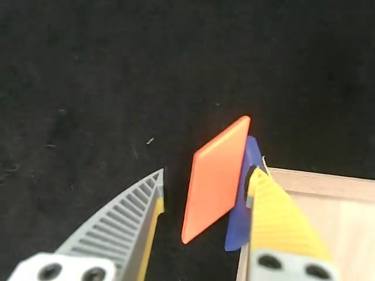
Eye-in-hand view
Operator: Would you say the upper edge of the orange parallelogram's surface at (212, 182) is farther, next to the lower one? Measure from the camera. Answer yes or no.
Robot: No.
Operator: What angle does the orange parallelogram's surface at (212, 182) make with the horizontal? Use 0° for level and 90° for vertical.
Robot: 10 deg.
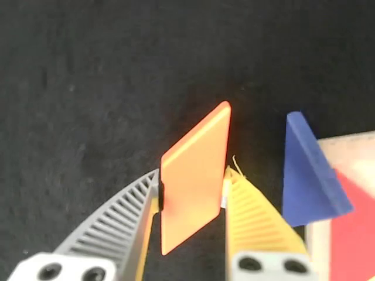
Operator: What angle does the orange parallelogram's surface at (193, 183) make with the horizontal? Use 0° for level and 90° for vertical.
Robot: 9 deg.
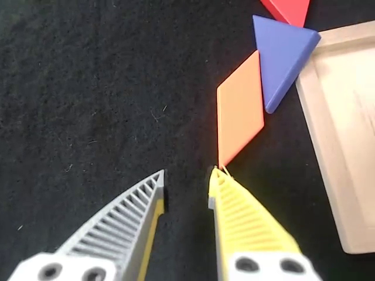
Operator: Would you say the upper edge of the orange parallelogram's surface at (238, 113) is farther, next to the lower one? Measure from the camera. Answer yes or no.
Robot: Yes.
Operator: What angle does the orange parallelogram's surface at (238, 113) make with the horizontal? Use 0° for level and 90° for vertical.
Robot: 22 deg.
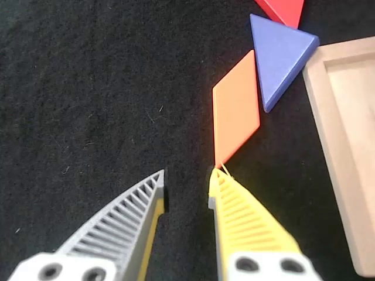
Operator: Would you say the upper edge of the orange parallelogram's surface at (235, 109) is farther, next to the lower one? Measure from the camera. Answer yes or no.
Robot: Yes.
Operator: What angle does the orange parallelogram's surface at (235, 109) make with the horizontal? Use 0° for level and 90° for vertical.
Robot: 5 deg.
